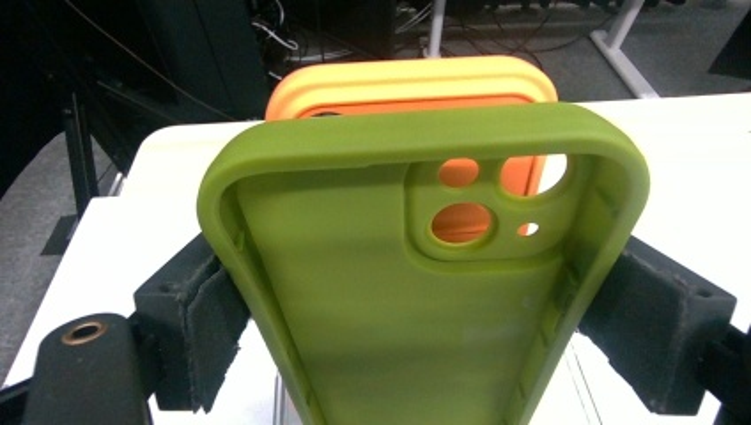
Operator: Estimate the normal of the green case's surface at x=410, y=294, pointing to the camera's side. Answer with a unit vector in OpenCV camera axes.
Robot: x=0.02, y=0.61, z=-0.79
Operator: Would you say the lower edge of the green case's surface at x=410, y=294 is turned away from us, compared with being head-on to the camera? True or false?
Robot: True
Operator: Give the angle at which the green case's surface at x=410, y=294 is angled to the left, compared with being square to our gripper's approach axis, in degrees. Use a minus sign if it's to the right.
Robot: -1
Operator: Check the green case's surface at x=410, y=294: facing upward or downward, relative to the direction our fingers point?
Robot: Down
